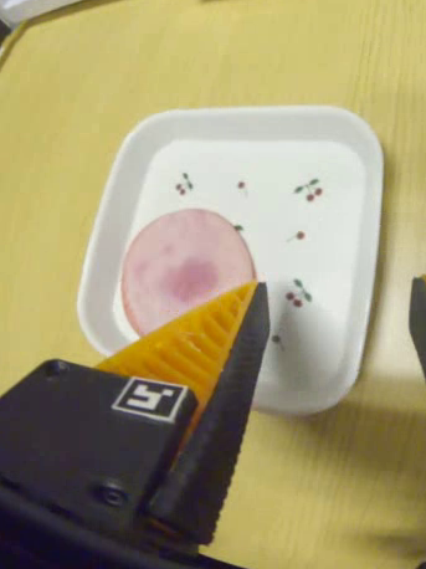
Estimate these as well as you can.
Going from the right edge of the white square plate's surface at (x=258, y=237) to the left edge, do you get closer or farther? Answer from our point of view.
Farther
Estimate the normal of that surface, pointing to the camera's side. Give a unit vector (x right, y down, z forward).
(-0.52, -0.07, -0.85)
